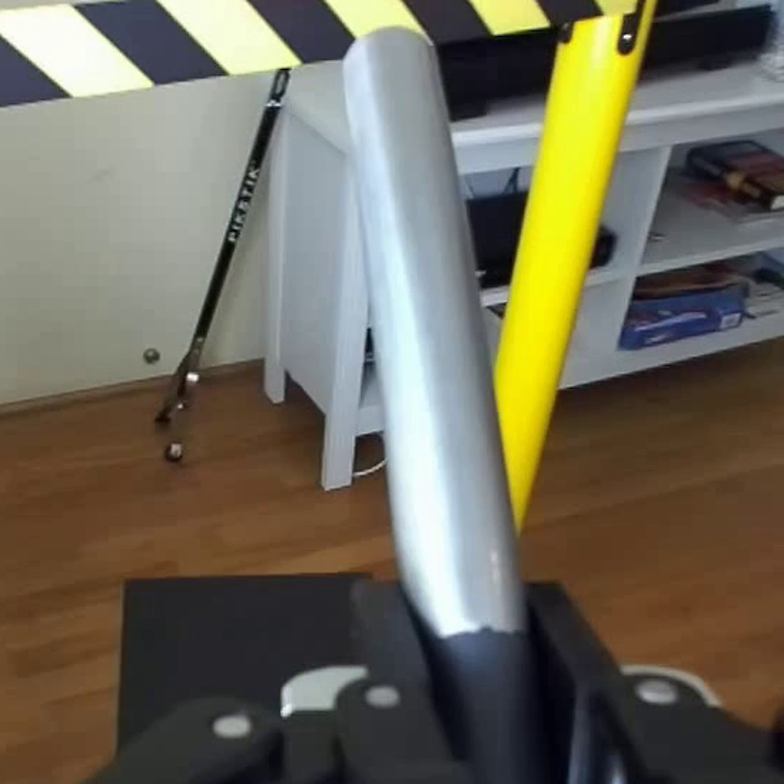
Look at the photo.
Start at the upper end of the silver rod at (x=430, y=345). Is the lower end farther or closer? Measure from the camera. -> Closer.
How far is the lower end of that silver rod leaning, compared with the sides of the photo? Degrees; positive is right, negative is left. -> 8
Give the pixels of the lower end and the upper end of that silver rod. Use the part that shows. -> (x=470, y=637) and (x=387, y=29)
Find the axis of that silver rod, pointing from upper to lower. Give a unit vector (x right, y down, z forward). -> x=0.12, y=0.90, z=-0.41
